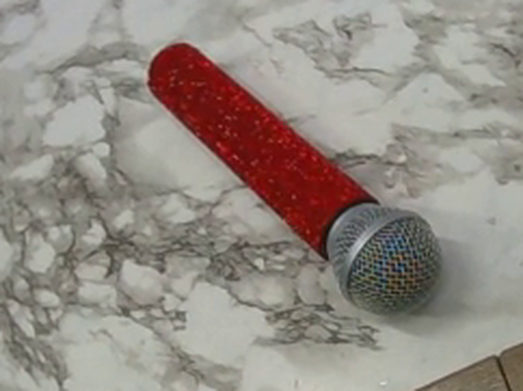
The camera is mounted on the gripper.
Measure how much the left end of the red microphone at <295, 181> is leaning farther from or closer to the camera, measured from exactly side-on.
47° farther.
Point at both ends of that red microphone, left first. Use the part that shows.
<155, 57> and <427, 298>
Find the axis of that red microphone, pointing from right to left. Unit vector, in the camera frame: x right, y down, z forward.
x=-0.52, y=-0.48, z=0.71
